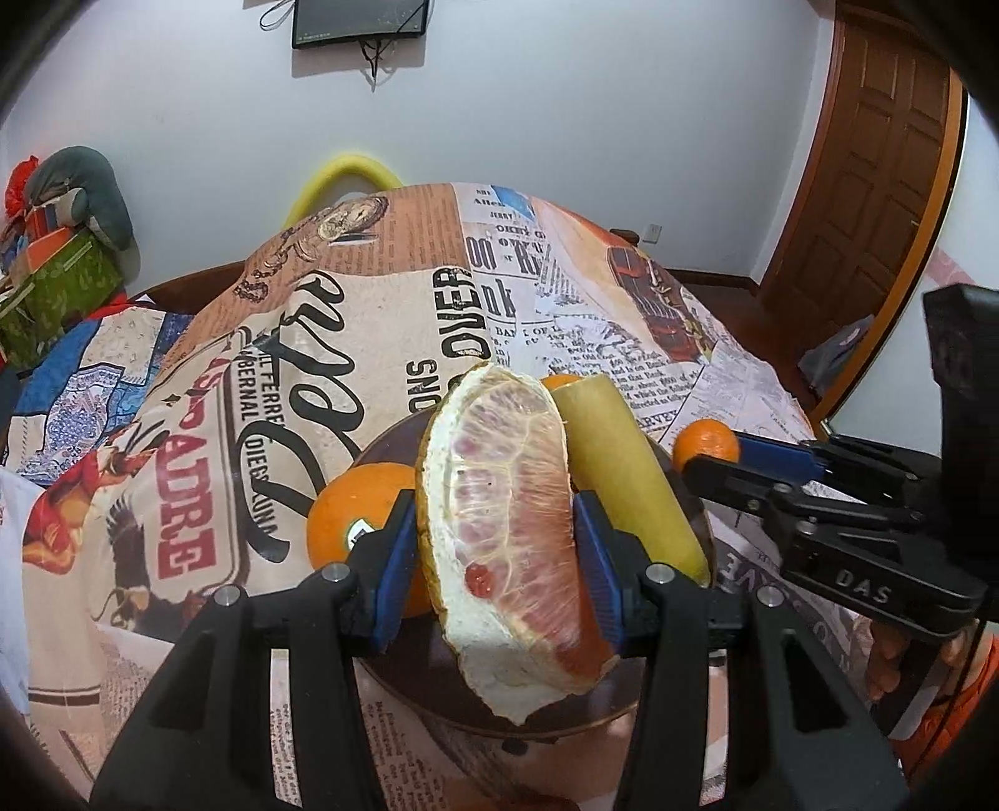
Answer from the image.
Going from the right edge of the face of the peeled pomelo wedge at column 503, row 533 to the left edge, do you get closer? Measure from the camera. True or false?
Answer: True.
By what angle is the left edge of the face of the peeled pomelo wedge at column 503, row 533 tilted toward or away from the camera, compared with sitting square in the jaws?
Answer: Toward the camera by 19°.
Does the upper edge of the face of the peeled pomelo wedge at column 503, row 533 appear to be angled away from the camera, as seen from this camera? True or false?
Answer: True.
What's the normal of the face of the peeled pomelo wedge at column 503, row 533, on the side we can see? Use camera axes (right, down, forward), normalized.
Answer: x=0.33, y=-0.52, z=-0.79
